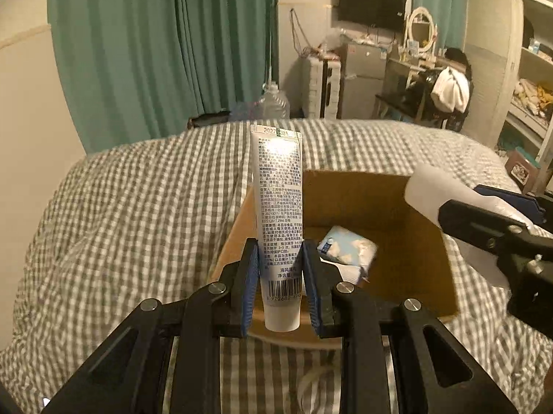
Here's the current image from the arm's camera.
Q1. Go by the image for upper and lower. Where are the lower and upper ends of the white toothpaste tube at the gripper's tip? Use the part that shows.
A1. 283,331 and 274,123

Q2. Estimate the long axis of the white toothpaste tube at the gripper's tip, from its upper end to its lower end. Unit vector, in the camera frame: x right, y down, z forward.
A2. (0.04, 1.00, -0.05)

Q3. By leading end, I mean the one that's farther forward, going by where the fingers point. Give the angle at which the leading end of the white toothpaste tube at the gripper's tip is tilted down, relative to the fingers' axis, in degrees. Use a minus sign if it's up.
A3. -67

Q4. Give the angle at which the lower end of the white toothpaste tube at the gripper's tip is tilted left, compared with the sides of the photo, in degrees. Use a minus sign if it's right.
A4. -2

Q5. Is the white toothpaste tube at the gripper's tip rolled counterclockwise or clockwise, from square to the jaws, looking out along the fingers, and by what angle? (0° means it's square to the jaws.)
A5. 3 deg counterclockwise.

